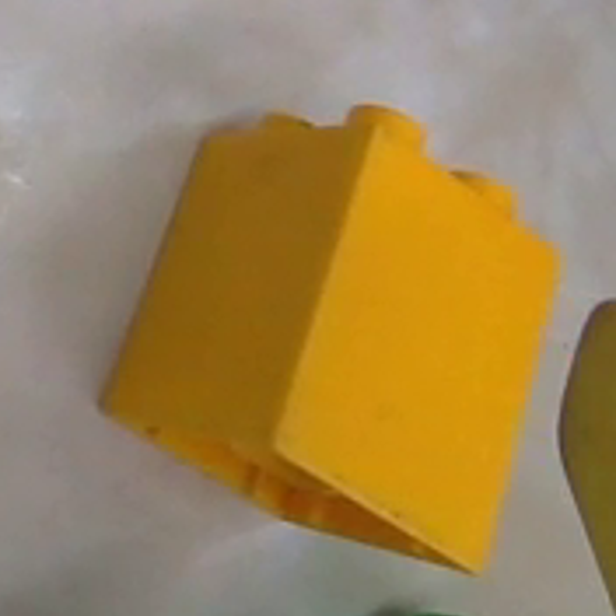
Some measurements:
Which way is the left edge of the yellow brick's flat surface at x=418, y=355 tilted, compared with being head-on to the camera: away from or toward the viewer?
toward the viewer
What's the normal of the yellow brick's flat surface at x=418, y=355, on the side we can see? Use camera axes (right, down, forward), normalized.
x=0.65, y=0.03, z=-0.76
